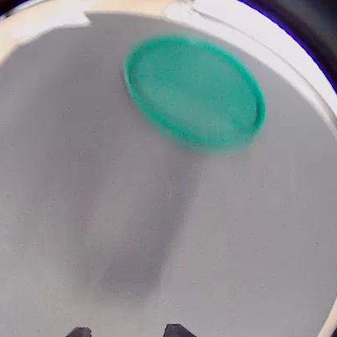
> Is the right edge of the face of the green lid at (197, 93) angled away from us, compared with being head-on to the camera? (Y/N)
Y
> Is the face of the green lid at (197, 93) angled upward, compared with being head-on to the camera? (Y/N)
Y
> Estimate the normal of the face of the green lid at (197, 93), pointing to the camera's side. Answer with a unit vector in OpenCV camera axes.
(0.15, -0.22, -0.96)
